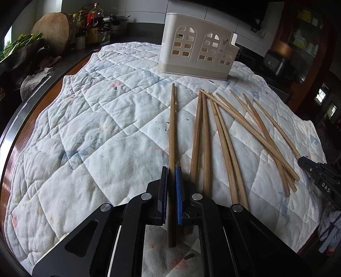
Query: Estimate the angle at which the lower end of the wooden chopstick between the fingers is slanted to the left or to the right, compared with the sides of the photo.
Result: Left by 1°.
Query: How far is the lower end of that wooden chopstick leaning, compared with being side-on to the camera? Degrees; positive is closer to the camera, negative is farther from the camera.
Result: 41
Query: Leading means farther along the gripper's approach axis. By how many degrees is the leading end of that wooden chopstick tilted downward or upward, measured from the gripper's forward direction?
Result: Up by 36°.
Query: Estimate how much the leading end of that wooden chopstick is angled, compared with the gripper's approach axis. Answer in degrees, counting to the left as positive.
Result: -1
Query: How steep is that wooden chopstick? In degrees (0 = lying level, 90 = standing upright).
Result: 1°.
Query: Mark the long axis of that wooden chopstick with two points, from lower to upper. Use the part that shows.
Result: 171,247 and 173,83
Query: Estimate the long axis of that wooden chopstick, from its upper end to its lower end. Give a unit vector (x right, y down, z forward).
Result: x=-0.02, y=0.78, z=-0.62
